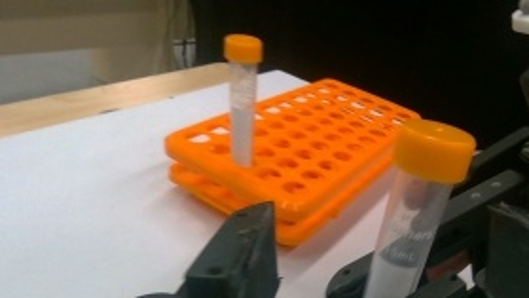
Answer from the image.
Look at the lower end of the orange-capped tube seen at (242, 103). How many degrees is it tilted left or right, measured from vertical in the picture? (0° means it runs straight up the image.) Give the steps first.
Ends: lower (241, 165); upper (243, 36)
Result: left by 1°
